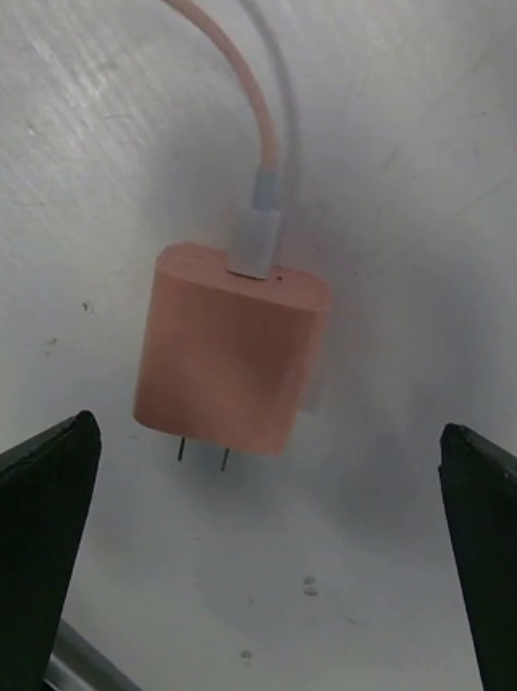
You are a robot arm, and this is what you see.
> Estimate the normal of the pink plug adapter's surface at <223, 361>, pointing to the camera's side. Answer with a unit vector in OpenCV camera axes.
(-0.06, 0.40, -0.91)
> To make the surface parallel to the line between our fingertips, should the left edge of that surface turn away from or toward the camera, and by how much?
0°
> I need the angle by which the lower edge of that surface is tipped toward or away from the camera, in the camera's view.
Away by 25°
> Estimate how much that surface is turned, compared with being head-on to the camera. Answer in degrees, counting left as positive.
7
